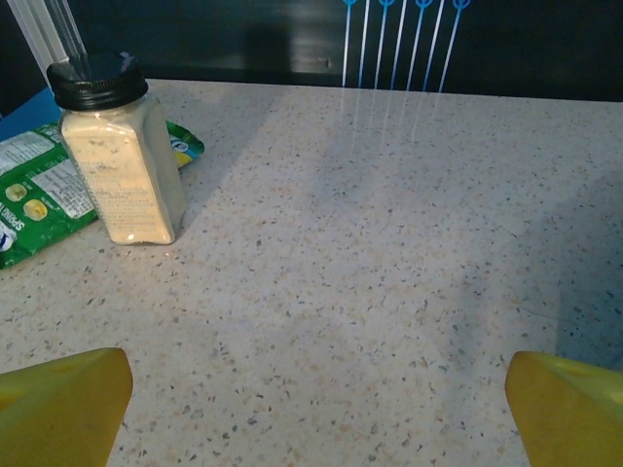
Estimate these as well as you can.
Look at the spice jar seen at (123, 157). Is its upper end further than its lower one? No
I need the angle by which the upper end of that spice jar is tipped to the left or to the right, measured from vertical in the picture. To the left by 20 deg
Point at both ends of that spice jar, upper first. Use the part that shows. (86, 53) and (155, 248)
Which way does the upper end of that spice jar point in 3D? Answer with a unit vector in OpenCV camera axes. [0.01, -0.75, -0.66]
